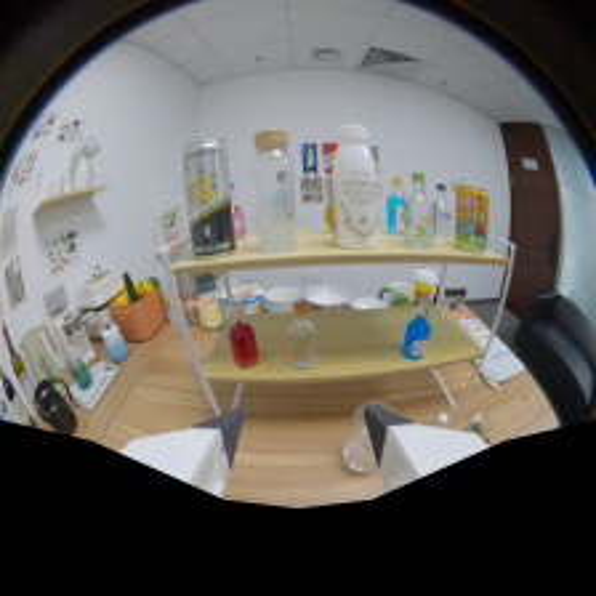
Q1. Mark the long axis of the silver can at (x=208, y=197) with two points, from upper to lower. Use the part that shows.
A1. (x=206, y=141) and (x=214, y=254)

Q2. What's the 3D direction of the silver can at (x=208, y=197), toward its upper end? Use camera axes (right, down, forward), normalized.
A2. [-0.03, -0.90, -0.43]

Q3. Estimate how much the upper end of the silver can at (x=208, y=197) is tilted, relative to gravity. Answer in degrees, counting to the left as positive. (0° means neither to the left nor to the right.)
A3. -1

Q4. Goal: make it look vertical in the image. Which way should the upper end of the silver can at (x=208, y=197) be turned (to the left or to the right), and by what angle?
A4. Turn it 4° to the right.

